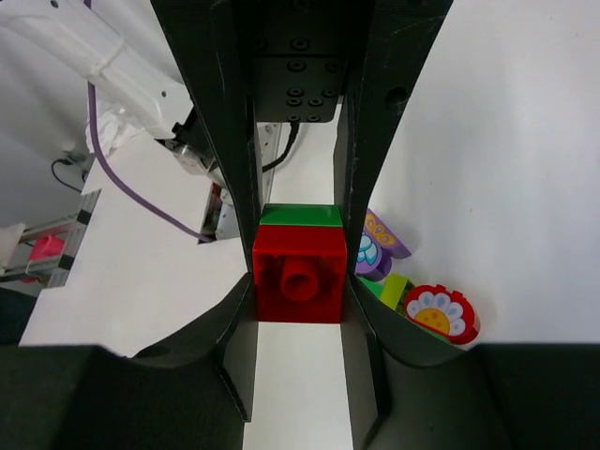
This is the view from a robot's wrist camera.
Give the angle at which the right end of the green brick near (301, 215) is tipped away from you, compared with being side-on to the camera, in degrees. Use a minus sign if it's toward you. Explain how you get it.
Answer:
Ends: right (342, 217); left (261, 213)
Axis, left to right (right, down, forward): [1.00, 0.05, -0.01]
Result: -1
